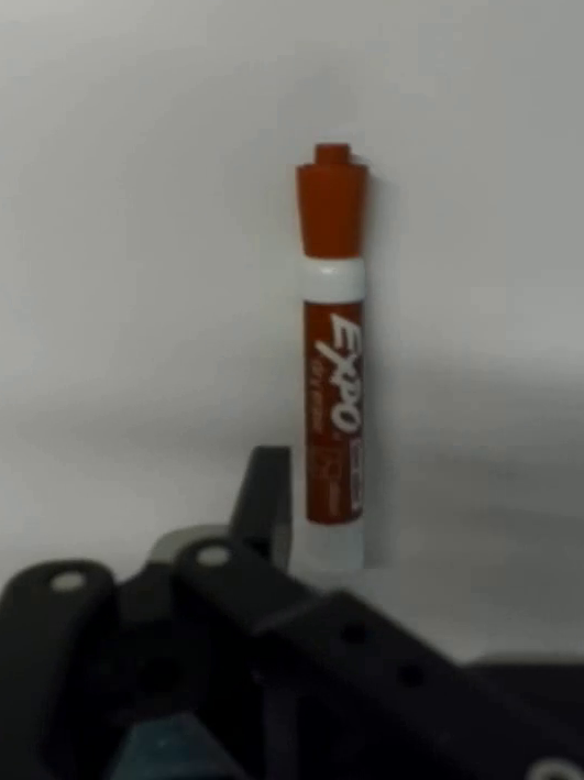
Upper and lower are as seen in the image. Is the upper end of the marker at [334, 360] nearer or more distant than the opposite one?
nearer
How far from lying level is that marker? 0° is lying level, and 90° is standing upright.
5°
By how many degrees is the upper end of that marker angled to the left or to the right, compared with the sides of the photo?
0°
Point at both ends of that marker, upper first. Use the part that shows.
[333, 144] and [334, 572]
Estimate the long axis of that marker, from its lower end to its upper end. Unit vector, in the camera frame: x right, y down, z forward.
[-0.02, -0.97, -0.24]
